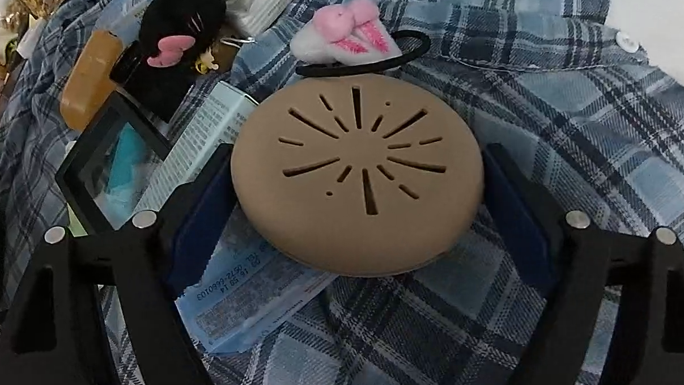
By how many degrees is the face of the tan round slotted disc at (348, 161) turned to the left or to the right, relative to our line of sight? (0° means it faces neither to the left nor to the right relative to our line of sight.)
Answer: to the right by 3°
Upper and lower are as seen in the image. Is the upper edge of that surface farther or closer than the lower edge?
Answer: farther
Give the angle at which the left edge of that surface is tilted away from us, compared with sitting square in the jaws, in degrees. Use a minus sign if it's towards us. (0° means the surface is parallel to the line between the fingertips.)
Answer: -3
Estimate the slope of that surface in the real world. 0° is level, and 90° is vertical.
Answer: 24°
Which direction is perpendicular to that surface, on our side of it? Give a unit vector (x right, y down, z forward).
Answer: (0.02, -0.56, -0.83)
